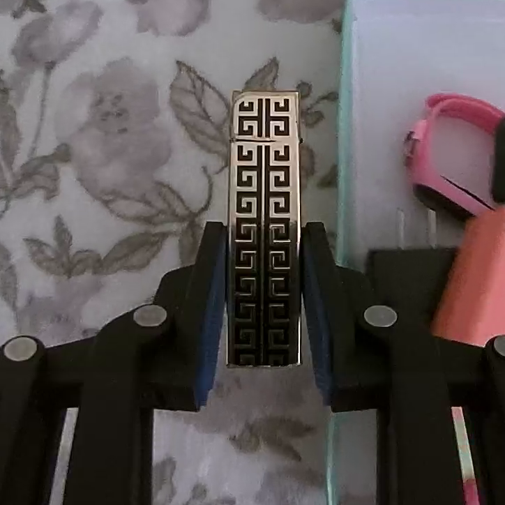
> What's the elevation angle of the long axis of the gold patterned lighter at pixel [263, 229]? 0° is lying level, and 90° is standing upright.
4 deg.
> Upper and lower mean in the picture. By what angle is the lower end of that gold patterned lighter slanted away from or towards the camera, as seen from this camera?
0 deg.
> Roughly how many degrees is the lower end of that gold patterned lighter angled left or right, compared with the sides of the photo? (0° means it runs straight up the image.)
1 deg left.
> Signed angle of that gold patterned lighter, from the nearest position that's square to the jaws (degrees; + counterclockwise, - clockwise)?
-1
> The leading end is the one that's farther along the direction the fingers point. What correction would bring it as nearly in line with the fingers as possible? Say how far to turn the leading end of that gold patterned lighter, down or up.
Turn it 61 deg down.
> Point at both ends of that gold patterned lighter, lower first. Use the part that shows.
[261, 367] and [265, 91]
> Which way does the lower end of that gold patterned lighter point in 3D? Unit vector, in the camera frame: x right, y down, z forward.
x=-0.02, y=1.00, z=0.05
